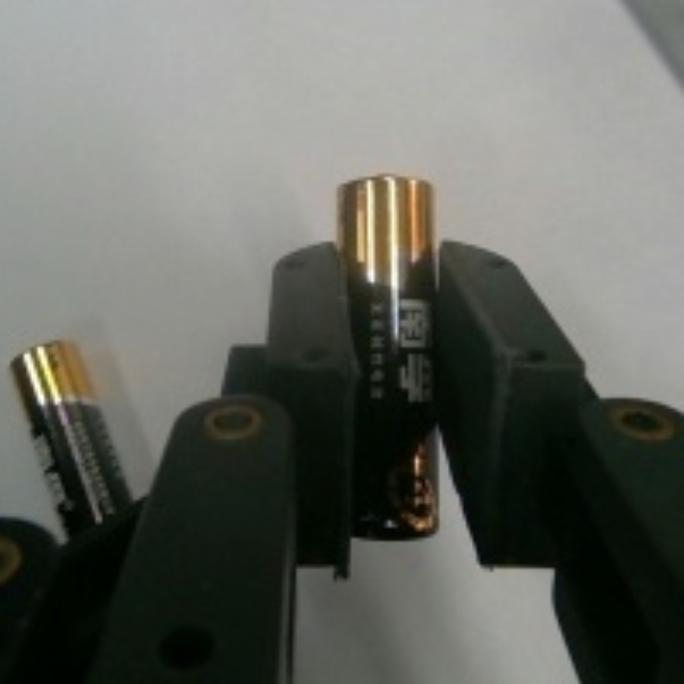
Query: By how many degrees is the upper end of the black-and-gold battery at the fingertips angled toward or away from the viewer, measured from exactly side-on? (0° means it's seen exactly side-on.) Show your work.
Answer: Ends: upper (382, 175); lower (401, 539)
Axis, lower to upper (right, down, forward): (-0.04, -0.99, 0.13)
Result: Away from the viewer by 7°
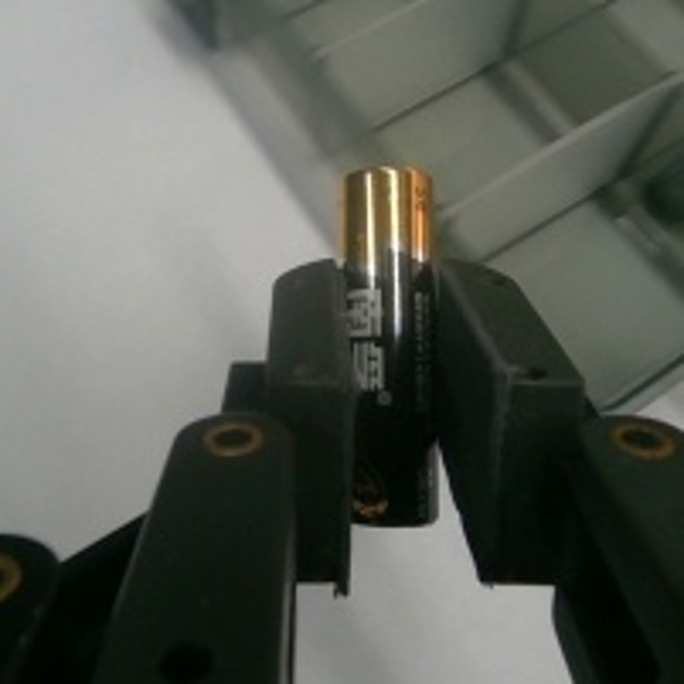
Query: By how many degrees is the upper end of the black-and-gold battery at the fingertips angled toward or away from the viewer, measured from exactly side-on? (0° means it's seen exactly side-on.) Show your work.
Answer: Ends: upper (387, 167); lower (402, 525)
Axis, lower to upper (right, down, forward): (-0.03, -1.00, 0.04)
Result: Away from the viewer by 2°
